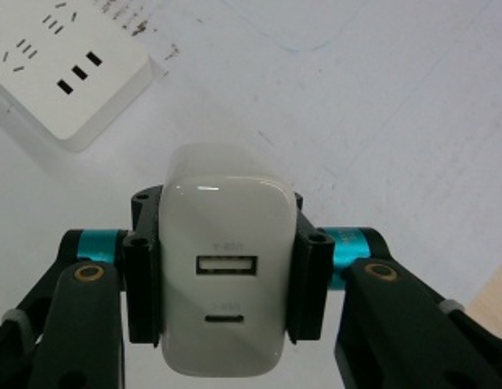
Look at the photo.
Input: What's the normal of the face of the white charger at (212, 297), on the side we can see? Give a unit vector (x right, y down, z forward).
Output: [0.20, 0.28, -0.94]
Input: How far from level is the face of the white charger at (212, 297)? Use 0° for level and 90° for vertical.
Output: 25 deg
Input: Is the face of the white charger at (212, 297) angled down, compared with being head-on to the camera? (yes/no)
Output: yes
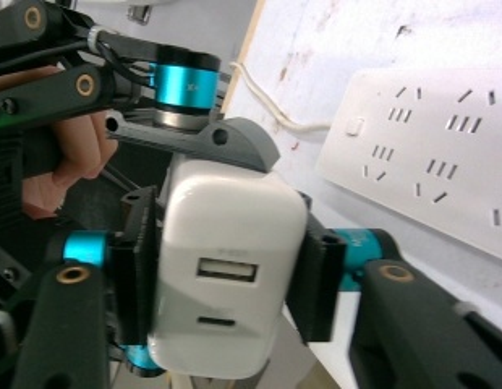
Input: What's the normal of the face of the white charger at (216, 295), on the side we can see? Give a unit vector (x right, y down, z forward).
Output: [0.08, 0.34, -0.94]
